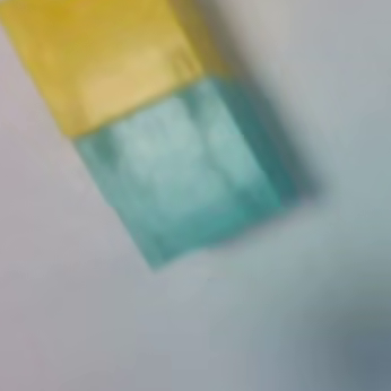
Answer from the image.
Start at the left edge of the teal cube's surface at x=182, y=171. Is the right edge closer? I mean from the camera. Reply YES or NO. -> YES
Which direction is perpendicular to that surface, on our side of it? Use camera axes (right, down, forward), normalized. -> [-0.17, 0.18, -0.97]
